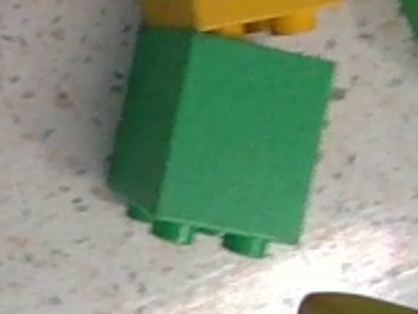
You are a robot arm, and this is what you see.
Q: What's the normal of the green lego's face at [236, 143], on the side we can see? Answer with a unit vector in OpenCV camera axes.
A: (0.37, 0.16, -0.92)
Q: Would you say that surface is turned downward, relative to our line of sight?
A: yes
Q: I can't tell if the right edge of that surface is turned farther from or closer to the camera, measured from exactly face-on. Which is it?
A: farther from the camera
